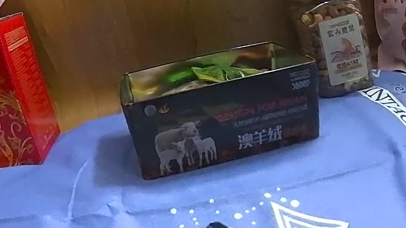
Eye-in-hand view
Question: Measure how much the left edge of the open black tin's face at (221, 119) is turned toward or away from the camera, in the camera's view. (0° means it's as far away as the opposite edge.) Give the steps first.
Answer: Normal (right, down, forward): x=0.20, y=0.32, z=-0.92
Result: toward by 15 degrees

